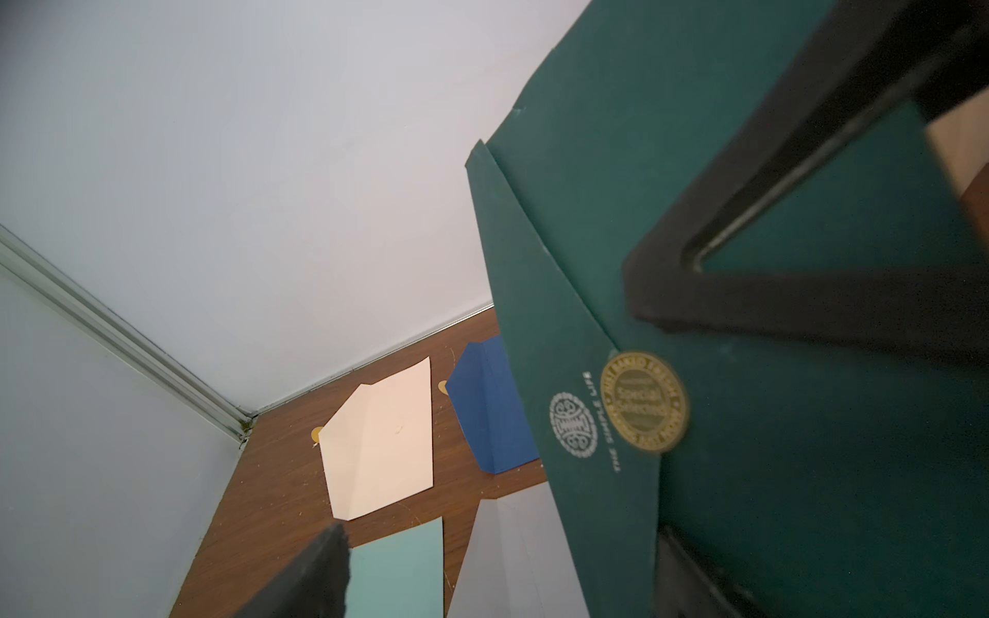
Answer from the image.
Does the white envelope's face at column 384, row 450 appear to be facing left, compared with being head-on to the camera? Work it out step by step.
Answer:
Normal (right, down, forward): (-0.32, -0.77, -0.54)
Result: Yes
